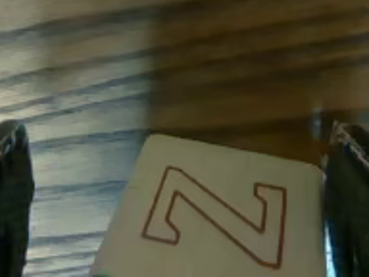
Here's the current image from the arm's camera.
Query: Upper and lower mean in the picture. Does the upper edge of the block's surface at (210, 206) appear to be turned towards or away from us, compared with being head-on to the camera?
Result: Away.
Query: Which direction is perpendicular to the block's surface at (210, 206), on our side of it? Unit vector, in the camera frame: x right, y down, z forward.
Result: x=0.03, y=-0.80, z=-0.60
